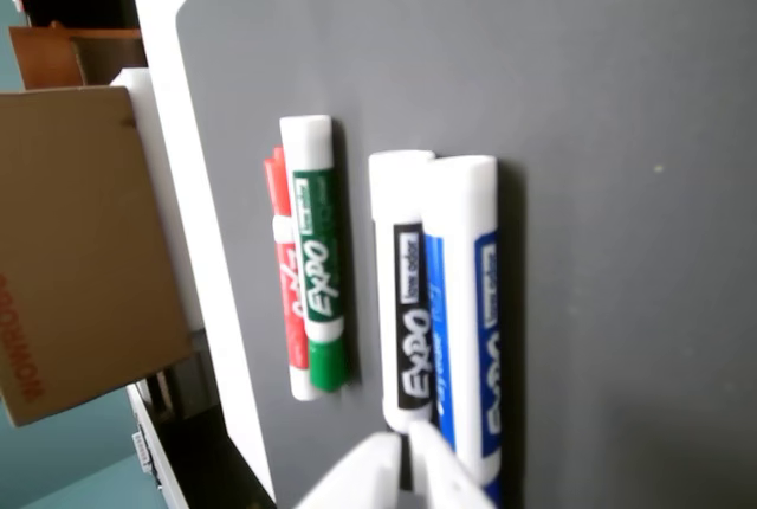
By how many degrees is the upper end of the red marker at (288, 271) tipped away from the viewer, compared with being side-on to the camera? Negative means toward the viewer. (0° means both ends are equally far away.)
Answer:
-24
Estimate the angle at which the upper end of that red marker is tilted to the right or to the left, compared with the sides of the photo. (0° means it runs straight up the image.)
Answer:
to the left by 7°
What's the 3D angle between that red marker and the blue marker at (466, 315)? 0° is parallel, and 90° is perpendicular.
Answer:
4°
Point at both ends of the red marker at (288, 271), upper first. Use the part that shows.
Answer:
(272, 147) and (303, 401)
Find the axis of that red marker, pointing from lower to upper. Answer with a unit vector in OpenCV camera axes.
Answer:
x=-0.05, y=-0.94, z=-0.35
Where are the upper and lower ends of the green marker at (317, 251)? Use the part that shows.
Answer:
(303, 116) and (331, 390)
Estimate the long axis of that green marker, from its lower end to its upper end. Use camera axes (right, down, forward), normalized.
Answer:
x=-0.05, y=-0.92, z=-0.38
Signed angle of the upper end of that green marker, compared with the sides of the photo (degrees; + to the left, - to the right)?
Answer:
6
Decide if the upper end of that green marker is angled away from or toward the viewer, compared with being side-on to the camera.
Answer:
toward the viewer
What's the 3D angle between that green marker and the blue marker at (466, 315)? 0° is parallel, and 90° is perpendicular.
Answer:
5°
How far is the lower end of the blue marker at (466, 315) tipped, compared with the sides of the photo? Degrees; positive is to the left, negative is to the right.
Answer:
-3
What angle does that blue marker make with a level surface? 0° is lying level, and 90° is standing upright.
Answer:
2°
